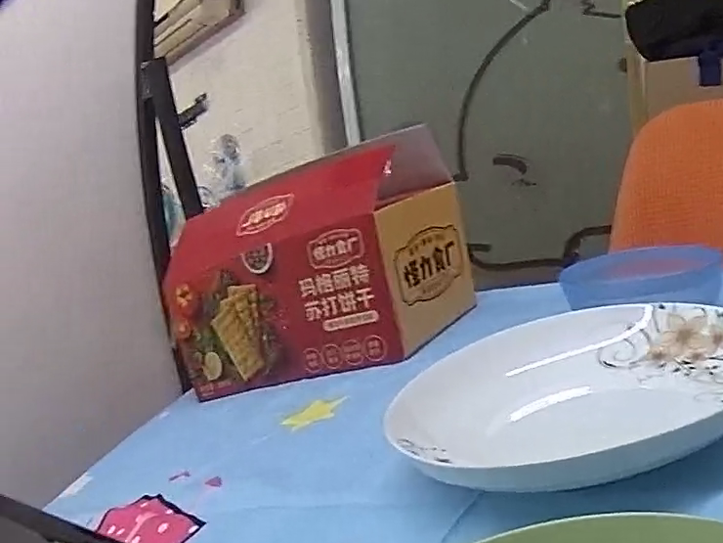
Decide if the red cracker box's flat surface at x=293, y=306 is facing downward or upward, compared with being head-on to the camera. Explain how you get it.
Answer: Normal (right, down, forward): x=-0.53, y=0.25, z=-0.81
Result: down
